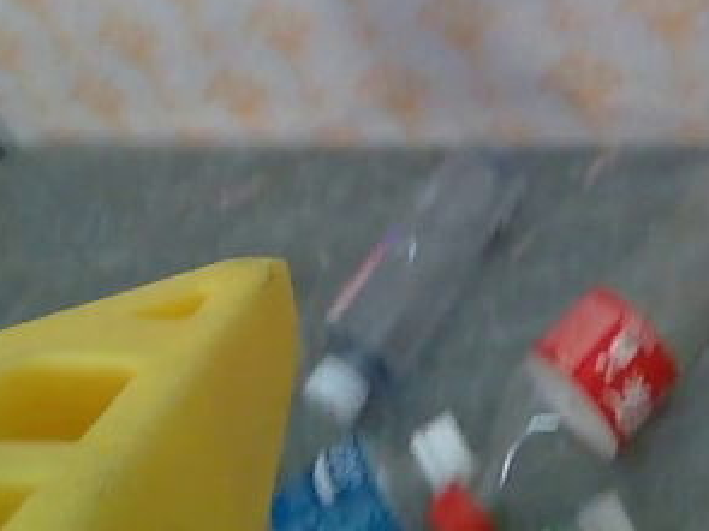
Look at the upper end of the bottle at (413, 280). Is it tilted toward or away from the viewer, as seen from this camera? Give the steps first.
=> Ends: upper (497, 155); lower (321, 417)
Axis, lower to upper (right, down, forward): x=0.54, y=-0.73, z=0.41
Result: Away from the viewer.
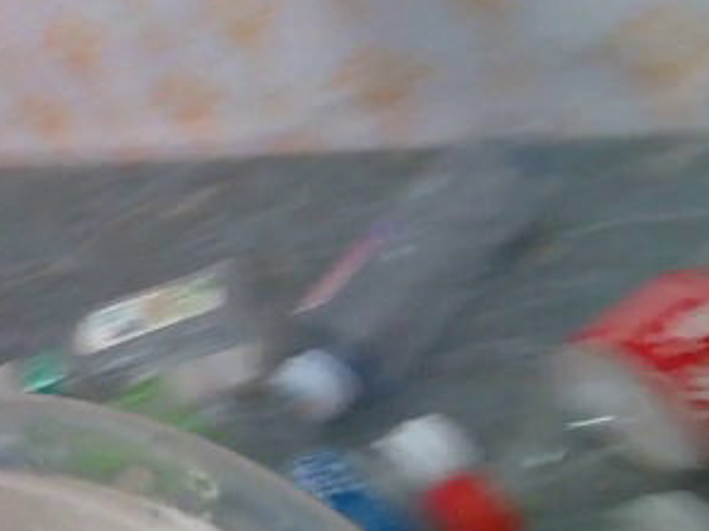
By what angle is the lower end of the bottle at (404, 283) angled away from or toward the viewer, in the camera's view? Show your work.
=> Ends: lower (300, 410); upper (517, 144)
Axis, upper to lower (right, down, forward): x=-0.53, y=0.68, z=-0.51
Result: 32 degrees toward the viewer.
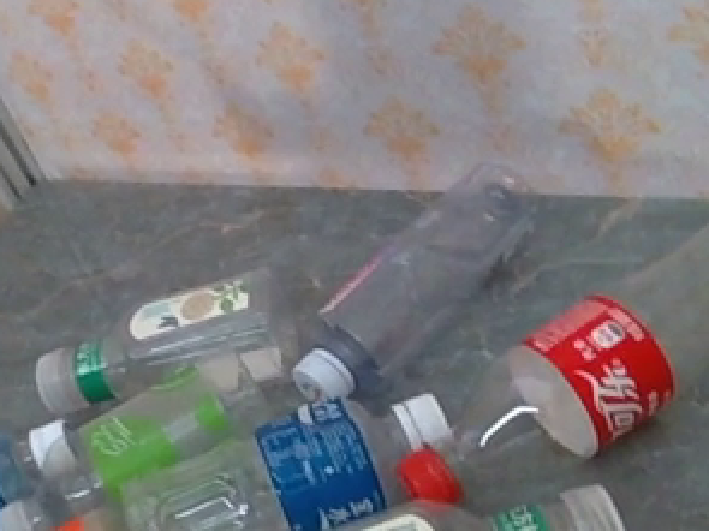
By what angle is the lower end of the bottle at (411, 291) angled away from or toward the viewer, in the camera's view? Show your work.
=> Ends: lower (307, 399); upper (519, 179)
Axis, upper to lower (right, down, forward): x=-0.61, y=0.60, z=-0.52
Result: 34 degrees toward the viewer.
